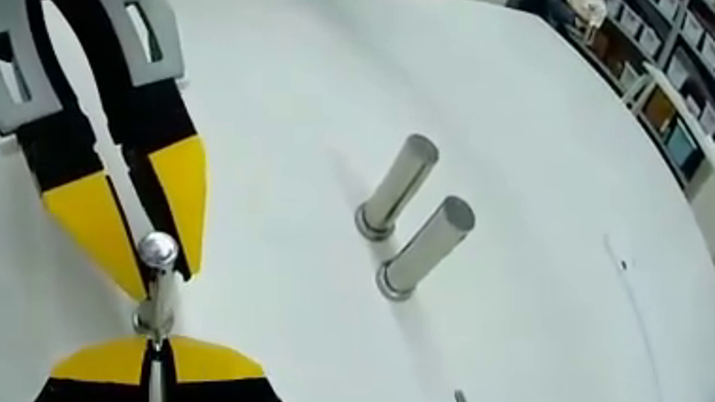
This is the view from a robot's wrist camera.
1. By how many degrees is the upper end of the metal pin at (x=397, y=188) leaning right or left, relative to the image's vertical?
right by 33 degrees
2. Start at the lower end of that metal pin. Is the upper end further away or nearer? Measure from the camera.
nearer
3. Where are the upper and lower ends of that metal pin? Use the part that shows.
(x=427, y=139) and (x=364, y=236)
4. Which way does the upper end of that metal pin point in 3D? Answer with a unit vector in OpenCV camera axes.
x=0.39, y=-0.61, z=-0.69
